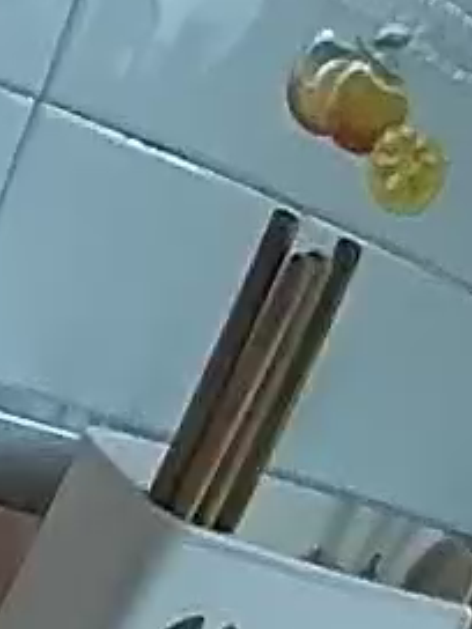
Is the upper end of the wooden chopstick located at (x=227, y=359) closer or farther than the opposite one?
closer
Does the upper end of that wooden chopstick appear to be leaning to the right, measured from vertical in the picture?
yes
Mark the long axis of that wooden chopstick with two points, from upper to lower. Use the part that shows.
(x=286, y=207) and (x=161, y=509)
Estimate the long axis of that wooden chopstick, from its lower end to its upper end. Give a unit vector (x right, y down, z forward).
(0.35, -0.79, -0.50)
